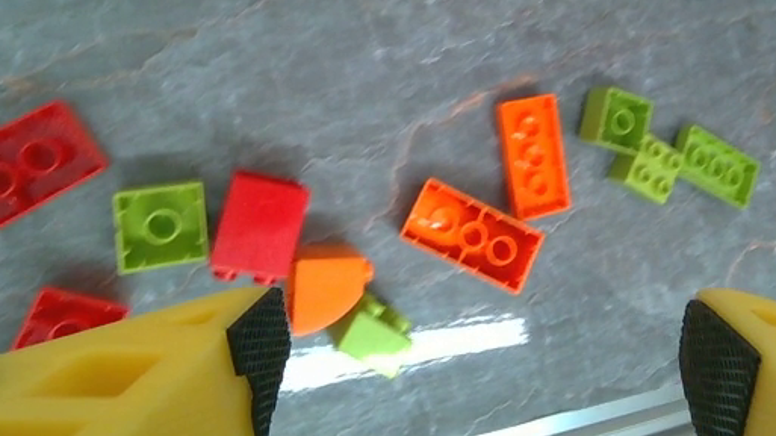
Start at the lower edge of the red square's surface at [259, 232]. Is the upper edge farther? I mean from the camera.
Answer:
No
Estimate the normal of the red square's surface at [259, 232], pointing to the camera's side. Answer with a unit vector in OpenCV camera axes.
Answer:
[0.27, 0.17, -0.95]
